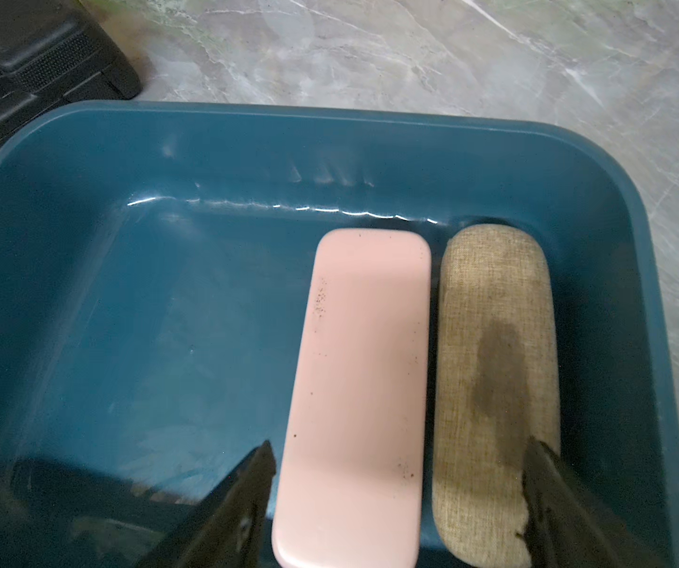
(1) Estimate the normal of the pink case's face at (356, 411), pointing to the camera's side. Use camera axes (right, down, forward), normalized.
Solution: x=-0.22, y=-0.32, z=-0.92
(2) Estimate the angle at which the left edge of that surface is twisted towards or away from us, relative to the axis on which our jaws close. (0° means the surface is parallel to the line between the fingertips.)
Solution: away by 4°
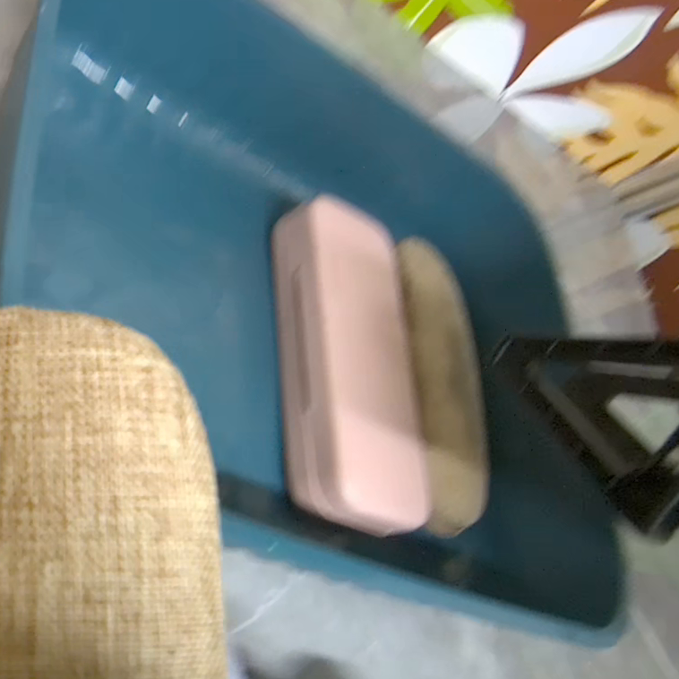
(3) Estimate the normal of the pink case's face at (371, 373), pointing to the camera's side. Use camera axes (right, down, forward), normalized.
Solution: x=0.80, y=-0.31, z=-0.52
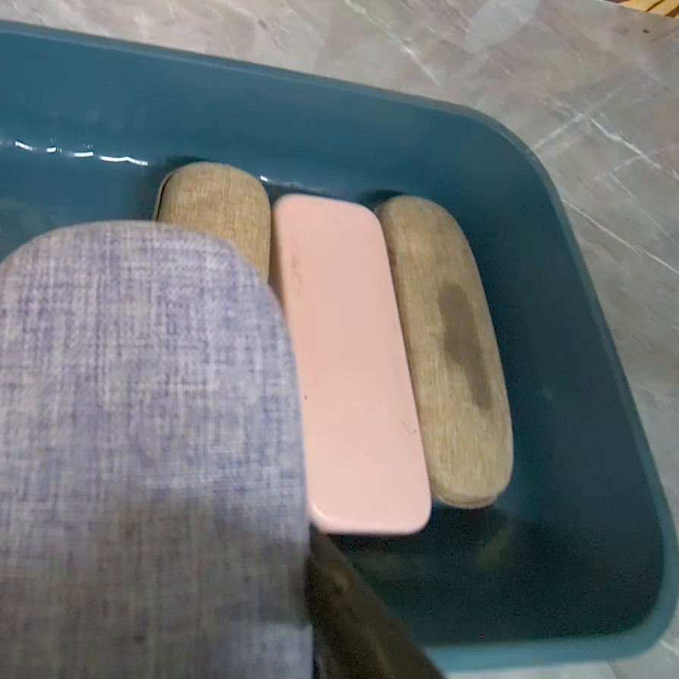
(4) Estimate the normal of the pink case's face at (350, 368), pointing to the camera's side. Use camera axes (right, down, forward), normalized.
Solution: x=0.56, y=-0.27, z=-0.78
